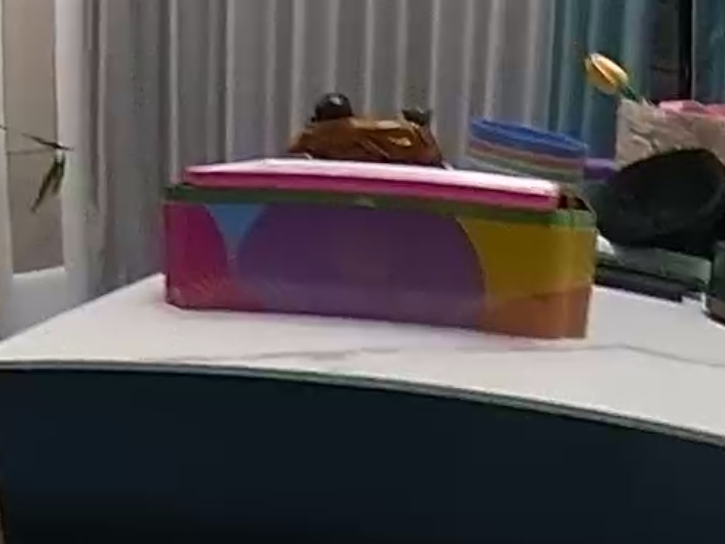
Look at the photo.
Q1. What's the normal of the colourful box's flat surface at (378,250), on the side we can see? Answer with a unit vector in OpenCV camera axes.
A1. (-0.19, 0.15, -0.97)

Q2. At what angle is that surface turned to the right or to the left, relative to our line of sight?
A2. Left by 10°.

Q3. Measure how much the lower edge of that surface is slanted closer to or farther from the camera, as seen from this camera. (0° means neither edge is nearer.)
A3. Farther by 7°.

